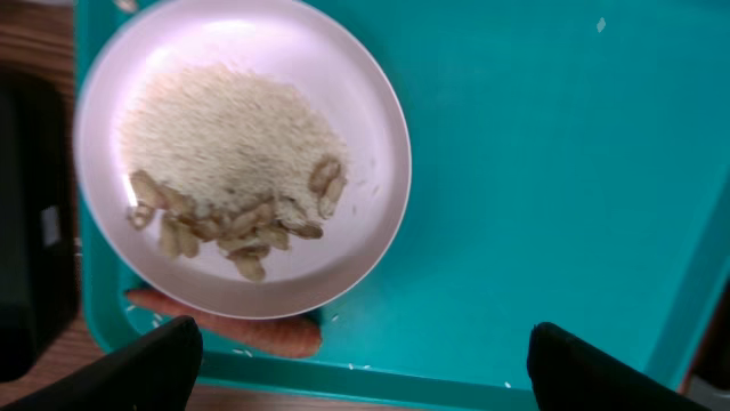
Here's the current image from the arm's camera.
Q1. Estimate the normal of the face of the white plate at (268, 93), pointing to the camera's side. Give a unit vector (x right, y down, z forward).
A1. x=0.07, y=0.26, z=-0.96

